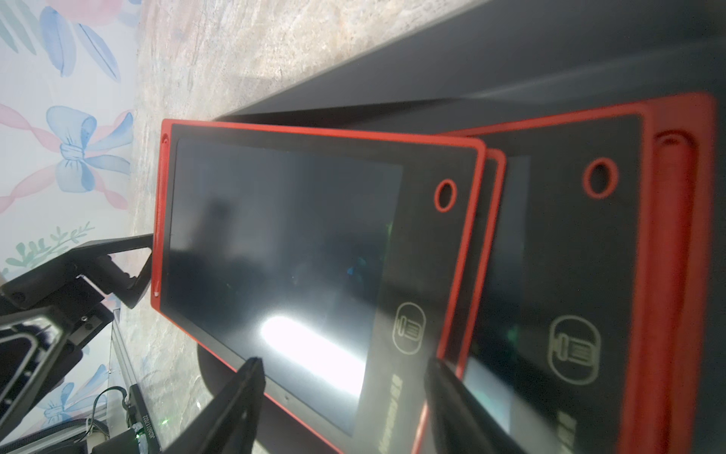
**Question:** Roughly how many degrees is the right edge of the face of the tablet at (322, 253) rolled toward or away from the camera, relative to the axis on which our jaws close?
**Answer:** Toward by 31°.

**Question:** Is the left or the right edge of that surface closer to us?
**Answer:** Right.

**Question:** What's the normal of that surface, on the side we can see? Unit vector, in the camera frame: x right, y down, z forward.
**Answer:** (-0.47, -0.02, -0.88)

